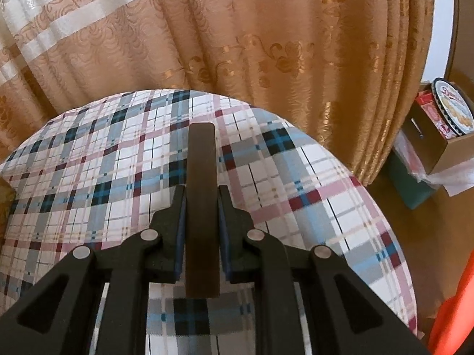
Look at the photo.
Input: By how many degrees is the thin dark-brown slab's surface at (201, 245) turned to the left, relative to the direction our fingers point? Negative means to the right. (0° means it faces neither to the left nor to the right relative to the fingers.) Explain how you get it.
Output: Normal (right, down, forward): [0.16, -0.30, -0.94]
Fingers: [-0.16, -0.43, 0.89]
Result: 0
